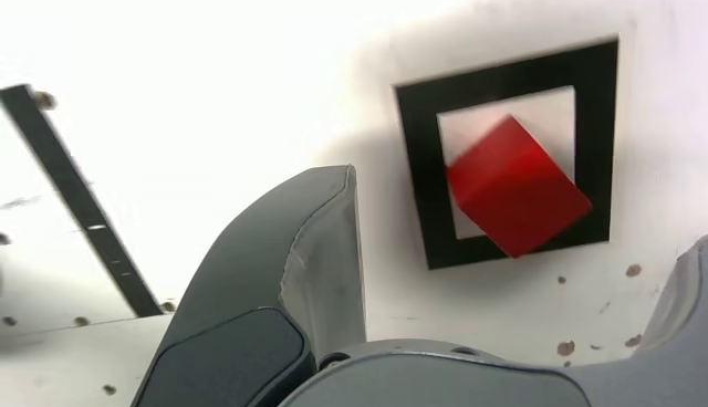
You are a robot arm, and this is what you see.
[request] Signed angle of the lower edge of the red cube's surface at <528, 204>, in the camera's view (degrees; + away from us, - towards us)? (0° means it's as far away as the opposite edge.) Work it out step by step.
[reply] Normal (right, down, forward): x=-0.08, y=0.44, z=-0.89
Result: 27
